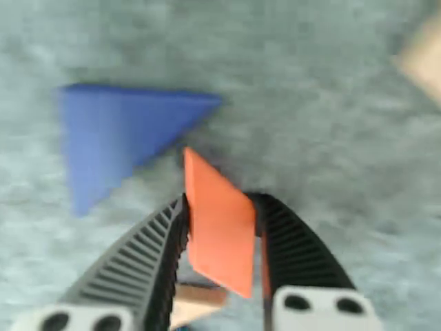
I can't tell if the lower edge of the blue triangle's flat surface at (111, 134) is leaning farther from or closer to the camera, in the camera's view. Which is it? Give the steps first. Normal (right, down, forward): [0.09, 0.46, -0.88]
Result: Farther.
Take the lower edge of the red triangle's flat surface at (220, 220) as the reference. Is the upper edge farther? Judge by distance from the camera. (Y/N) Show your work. Normal (right, down, forward): [0.37, 0.31, -0.88]
Result: N
